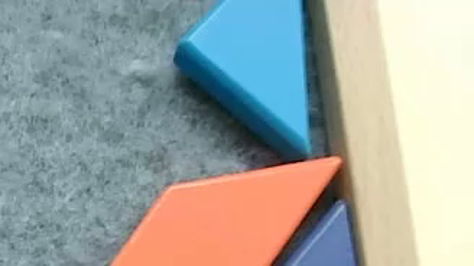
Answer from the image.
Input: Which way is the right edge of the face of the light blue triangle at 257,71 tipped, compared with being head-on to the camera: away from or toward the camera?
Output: away from the camera
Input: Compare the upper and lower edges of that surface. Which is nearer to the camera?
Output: the lower edge
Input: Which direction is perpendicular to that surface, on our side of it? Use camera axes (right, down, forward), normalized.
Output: [0.23, -0.38, -0.90]
